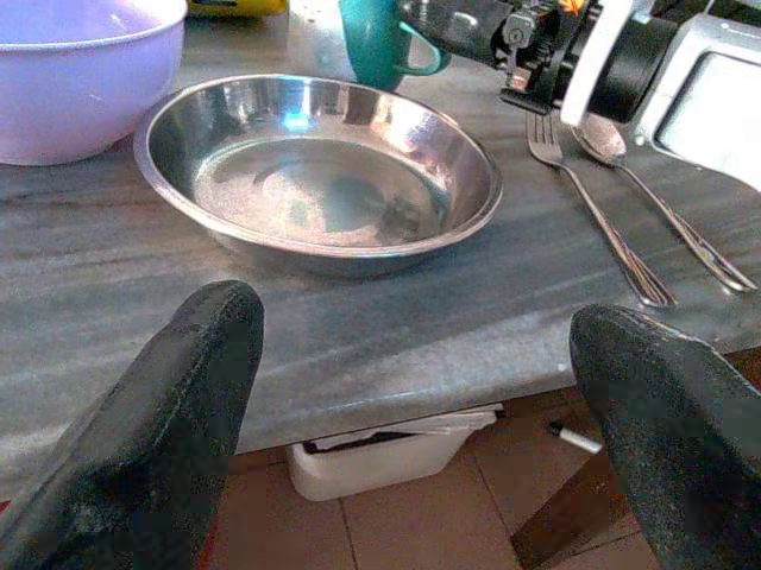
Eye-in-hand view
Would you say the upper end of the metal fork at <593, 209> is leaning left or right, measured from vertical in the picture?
Left.
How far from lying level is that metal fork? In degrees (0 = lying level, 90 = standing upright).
0°.
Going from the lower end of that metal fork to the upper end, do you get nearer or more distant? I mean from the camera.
More distant.
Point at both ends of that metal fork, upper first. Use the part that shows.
<525, 115> and <665, 308>
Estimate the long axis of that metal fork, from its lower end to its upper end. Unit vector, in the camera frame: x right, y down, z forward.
x=-0.12, y=-0.70, z=0.70
